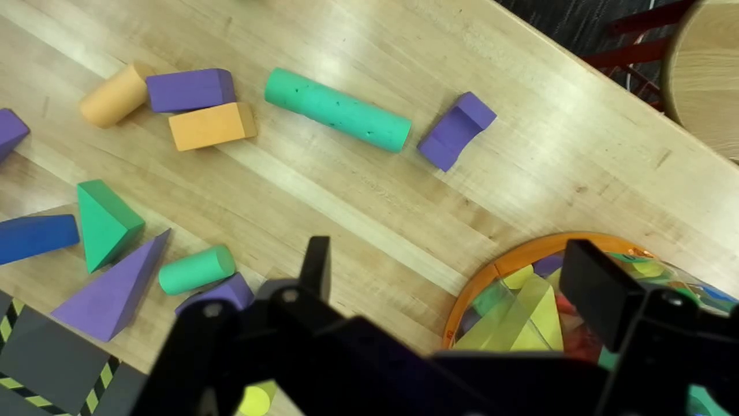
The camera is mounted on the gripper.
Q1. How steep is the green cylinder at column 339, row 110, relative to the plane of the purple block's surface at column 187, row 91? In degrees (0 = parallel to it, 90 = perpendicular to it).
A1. 4°

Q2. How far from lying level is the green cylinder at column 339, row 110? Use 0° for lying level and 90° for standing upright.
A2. 3°

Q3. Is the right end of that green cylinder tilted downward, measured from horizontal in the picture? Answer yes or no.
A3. yes

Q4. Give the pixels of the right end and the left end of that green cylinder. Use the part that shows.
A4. column 406, row 138 and column 268, row 79

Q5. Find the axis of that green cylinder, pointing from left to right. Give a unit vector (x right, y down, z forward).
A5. x=0.92, y=0.40, z=-0.02

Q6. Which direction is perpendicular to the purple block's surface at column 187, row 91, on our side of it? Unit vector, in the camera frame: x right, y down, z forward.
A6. x=-0.03, y=0.17, z=-0.98

